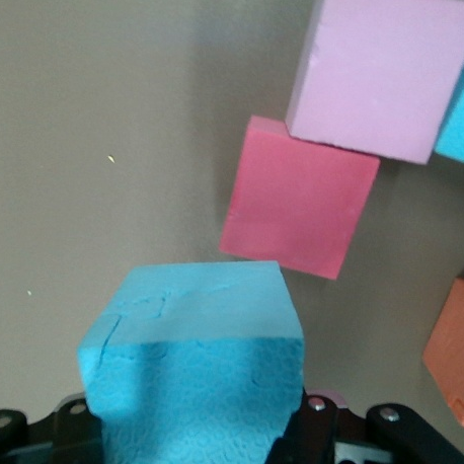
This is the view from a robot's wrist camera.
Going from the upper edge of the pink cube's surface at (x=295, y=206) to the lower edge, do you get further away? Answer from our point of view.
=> yes
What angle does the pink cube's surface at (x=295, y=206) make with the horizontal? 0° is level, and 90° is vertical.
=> 1 deg
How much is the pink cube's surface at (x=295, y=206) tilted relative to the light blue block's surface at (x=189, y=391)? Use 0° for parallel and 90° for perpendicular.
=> 13 deg
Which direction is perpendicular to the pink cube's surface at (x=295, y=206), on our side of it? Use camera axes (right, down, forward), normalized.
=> [-0.09, 0.37, -0.92]
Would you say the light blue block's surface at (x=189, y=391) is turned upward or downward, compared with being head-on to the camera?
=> downward
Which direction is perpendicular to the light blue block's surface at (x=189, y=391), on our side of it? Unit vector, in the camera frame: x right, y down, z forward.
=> [0.04, 0.19, -0.98]
